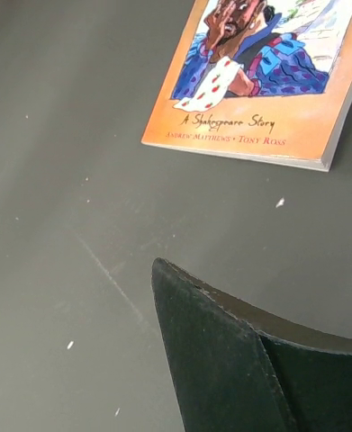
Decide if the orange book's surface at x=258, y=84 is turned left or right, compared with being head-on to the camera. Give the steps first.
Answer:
Normal (right, down, forward): [-0.51, -0.26, -0.82]
Result: Left.
